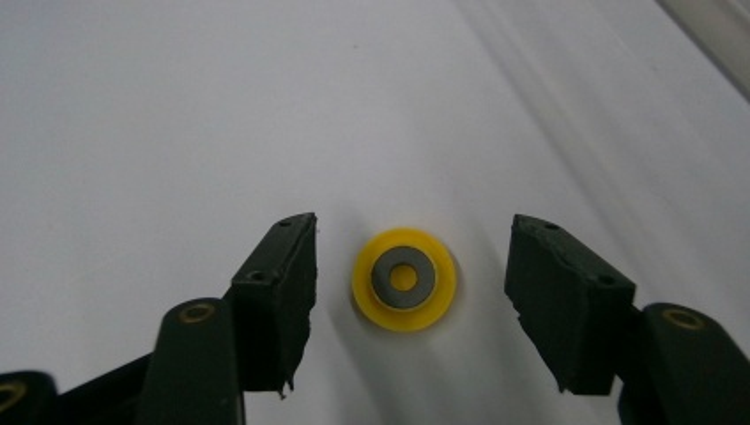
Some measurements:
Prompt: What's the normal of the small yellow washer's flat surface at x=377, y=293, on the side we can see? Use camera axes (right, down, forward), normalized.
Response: [-0.09, -0.32, -0.94]

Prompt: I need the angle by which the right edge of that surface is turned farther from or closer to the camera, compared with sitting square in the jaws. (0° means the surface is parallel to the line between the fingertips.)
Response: 5° closer

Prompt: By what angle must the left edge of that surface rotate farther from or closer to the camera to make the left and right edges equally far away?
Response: Turn it 5° closer to the camera

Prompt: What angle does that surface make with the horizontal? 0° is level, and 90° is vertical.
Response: 2°

